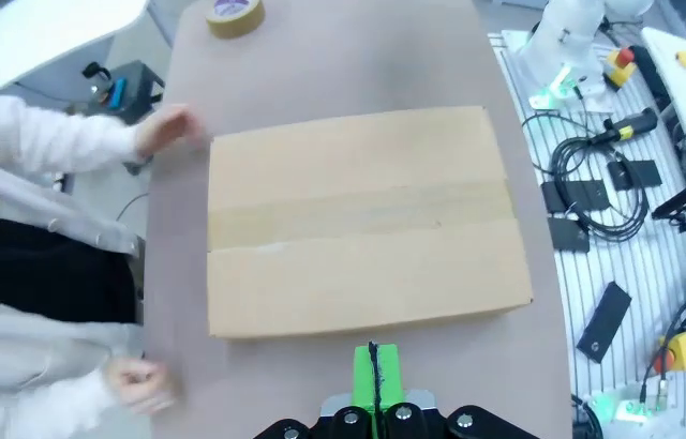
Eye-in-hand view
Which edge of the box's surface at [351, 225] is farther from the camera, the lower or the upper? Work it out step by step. Normal (right, down, forward): (-0.05, -0.32, -0.94)
Result: The upper edge
